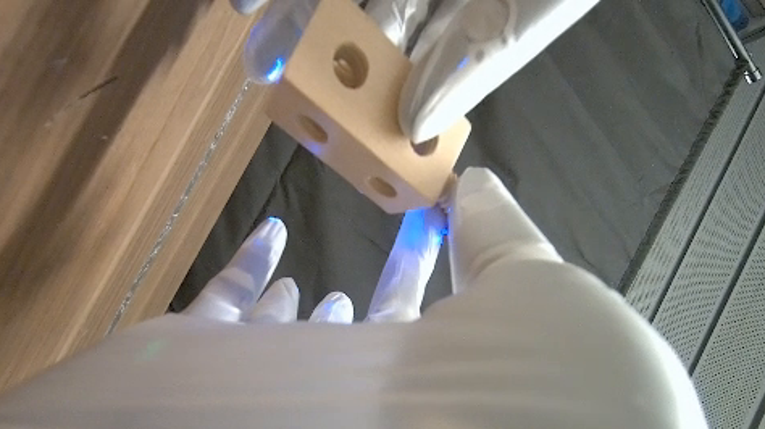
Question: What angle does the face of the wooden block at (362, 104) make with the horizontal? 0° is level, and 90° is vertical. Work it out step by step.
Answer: Normal (right, down, forward): x=0.41, y=-0.10, z=-0.91
Up: x=0.80, y=0.55, z=0.23
Result: 86 deg

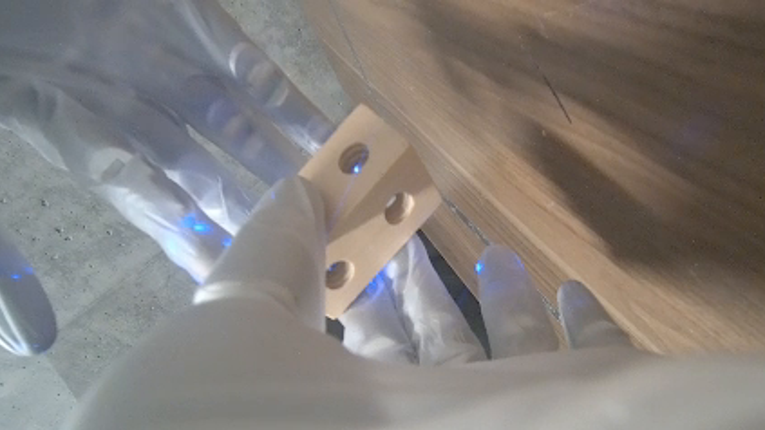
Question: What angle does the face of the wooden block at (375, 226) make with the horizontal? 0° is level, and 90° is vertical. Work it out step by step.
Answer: Normal (right, down, forward): x=0.41, y=0.31, z=-0.86
Up: x=-0.82, y=0.56, z=-0.05
Result: 83 deg

